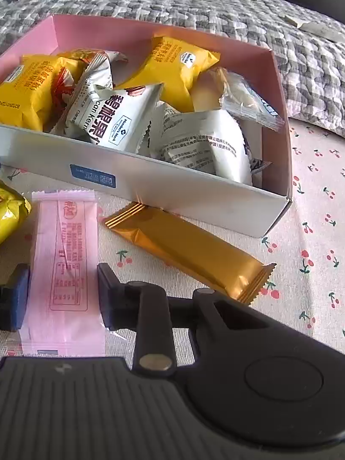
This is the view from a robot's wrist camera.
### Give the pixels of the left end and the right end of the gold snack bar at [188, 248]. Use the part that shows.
[111, 207] and [264, 288]

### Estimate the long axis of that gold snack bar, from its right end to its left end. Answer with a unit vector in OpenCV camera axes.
x=-0.82, y=-0.41, z=0.40

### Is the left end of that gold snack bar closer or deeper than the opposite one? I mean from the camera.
deeper

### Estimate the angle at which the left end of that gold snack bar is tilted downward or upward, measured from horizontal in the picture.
up by 28 degrees

